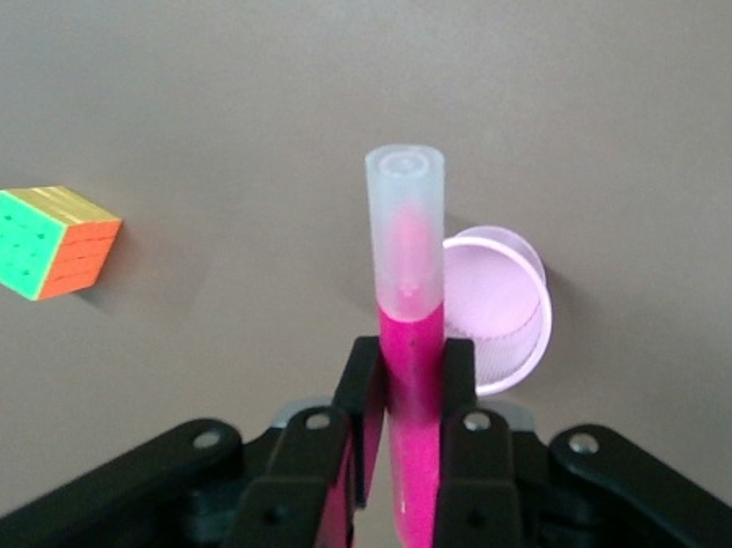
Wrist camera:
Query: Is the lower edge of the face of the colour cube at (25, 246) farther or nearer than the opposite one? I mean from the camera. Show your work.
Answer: Normal (right, down, forward): [-0.26, 0.18, -0.95]
Result: farther
